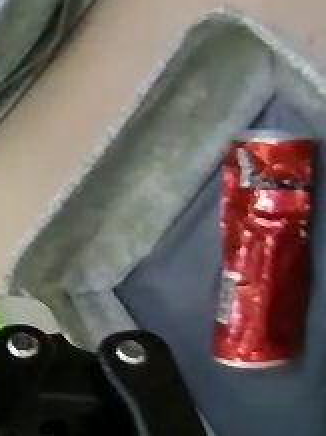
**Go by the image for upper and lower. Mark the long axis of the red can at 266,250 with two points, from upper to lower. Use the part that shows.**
269,132 and 253,367

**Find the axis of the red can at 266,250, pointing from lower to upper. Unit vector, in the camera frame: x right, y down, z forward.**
x=0.04, y=-1.00, z=0.05

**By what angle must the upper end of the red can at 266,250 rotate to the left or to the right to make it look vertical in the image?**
turn it 4° left

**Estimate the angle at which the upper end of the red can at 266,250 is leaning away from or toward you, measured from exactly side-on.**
1° away

